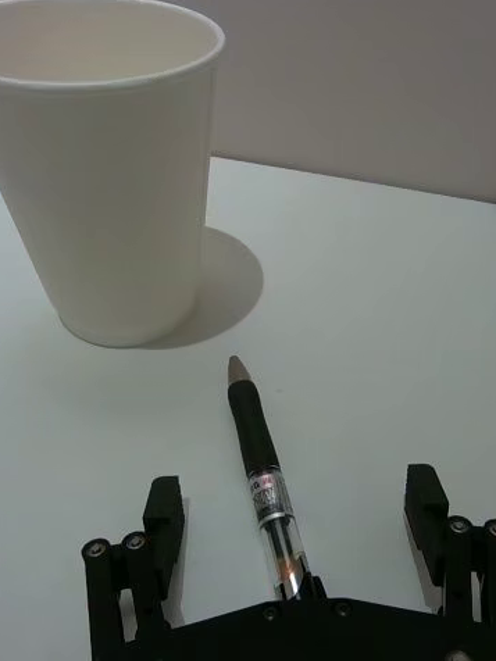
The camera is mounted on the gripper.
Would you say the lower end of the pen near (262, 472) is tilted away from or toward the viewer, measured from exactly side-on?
Toward.
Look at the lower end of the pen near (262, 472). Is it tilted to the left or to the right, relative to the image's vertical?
Right.
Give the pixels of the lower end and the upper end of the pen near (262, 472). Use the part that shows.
(298, 600) and (230, 357)
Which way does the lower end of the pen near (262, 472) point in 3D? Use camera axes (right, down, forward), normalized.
x=0.22, y=0.69, z=-0.69
